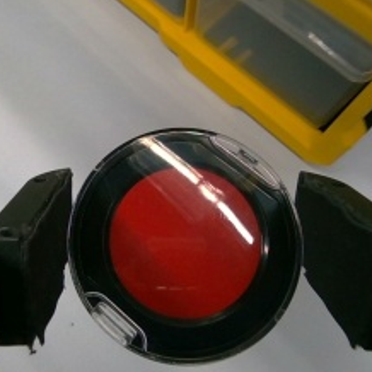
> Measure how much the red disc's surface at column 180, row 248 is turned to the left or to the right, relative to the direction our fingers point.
3° left
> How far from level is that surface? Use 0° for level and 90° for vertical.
3°
